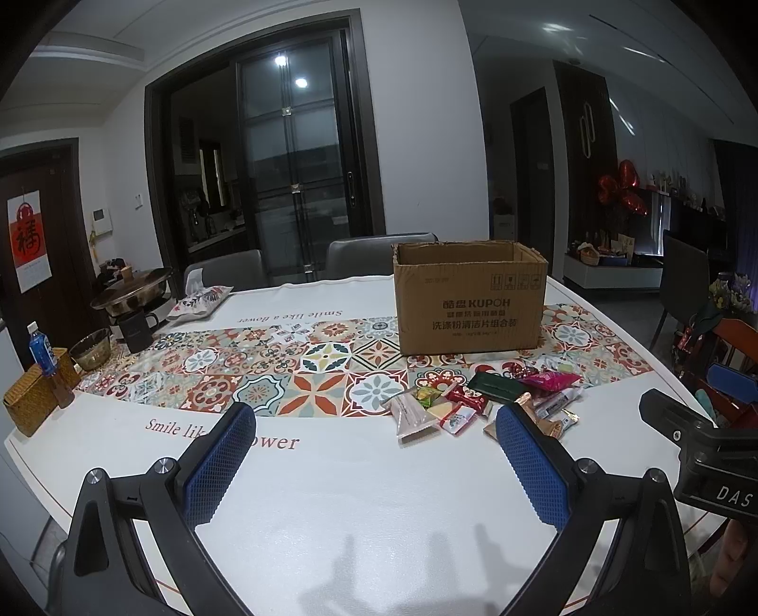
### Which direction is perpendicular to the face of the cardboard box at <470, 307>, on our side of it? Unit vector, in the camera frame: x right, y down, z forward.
x=-0.09, y=0.44, z=-0.90

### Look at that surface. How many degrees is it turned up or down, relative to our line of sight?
down by 26°

